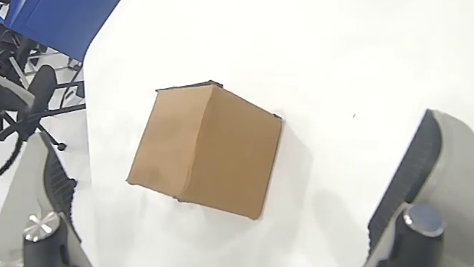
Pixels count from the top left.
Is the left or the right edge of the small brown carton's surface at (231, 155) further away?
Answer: The right edge.
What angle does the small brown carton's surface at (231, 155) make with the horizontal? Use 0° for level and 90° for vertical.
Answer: 83 deg.
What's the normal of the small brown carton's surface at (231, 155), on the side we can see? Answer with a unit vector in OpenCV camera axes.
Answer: (0.62, 0.05, -0.78)
